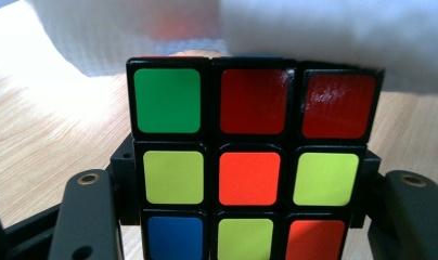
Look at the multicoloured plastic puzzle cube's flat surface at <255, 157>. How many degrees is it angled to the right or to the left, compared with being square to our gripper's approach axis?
2° to the left

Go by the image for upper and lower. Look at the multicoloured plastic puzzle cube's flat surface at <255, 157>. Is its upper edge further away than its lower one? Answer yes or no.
no

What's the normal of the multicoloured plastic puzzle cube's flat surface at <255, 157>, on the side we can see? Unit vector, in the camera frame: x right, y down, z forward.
x=0.01, y=0.23, z=-0.97

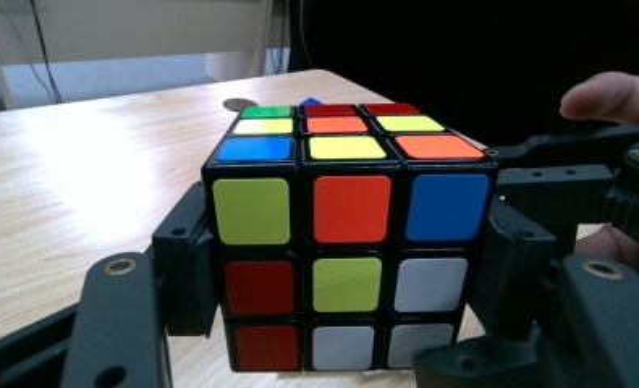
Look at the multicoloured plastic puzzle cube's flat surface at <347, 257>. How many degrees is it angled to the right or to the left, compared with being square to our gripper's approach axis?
5° to the left

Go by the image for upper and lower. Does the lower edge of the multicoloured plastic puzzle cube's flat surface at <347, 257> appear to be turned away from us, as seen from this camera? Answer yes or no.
yes

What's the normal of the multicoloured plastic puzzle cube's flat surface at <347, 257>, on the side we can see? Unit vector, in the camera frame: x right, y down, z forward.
x=-0.02, y=0.38, z=-0.93

